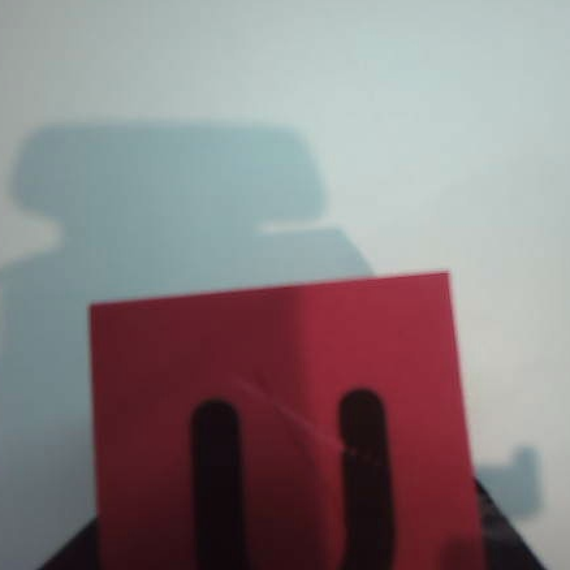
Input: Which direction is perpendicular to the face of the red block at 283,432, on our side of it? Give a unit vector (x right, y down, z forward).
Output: x=-0.11, y=-0.09, z=-0.99
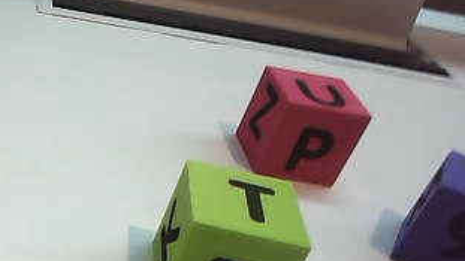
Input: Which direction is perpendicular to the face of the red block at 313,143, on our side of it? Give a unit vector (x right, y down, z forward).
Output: x=0.22, y=0.49, z=-0.85
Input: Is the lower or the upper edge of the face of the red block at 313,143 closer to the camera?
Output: upper
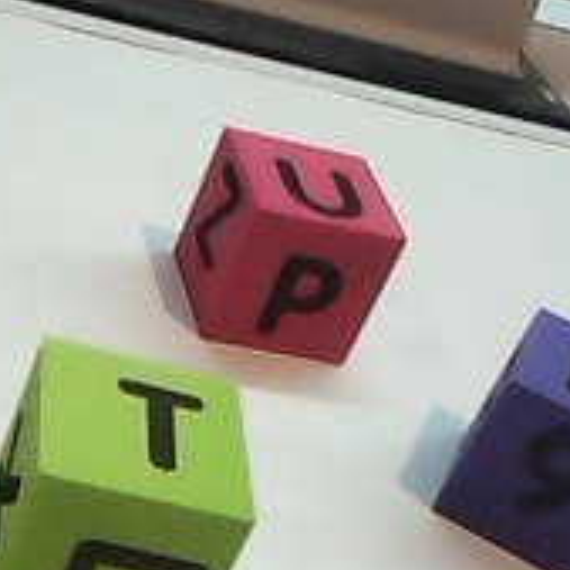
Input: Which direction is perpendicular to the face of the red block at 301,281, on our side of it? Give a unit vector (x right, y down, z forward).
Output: x=0.22, y=0.56, z=-0.80
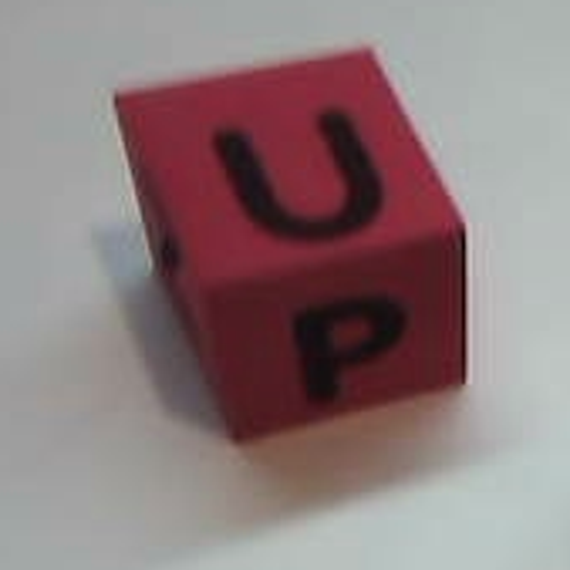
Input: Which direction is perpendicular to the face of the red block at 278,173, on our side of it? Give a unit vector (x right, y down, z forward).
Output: x=-0.07, y=-0.64, z=-0.77
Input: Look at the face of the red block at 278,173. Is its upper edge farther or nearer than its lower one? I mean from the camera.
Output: farther
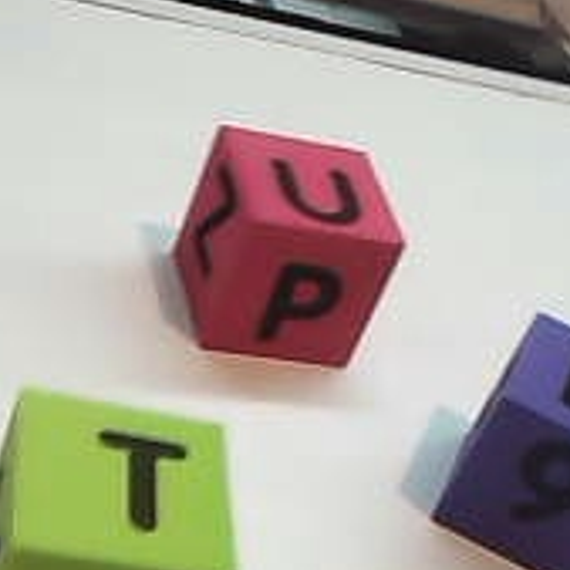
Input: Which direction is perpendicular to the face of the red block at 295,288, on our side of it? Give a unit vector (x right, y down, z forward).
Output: x=0.21, y=0.60, z=-0.77
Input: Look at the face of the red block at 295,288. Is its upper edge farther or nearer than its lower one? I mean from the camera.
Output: nearer
